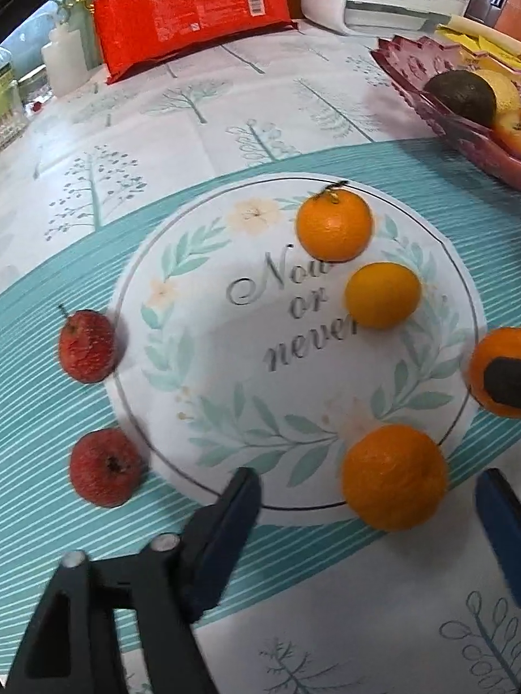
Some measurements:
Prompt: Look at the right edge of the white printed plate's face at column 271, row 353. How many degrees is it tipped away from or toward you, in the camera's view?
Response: toward me by 3°

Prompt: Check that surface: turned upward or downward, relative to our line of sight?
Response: upward

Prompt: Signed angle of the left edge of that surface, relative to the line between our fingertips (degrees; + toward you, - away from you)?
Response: 10

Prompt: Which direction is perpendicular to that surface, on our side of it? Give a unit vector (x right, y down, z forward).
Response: (-0.08, -0.41, -0.91)

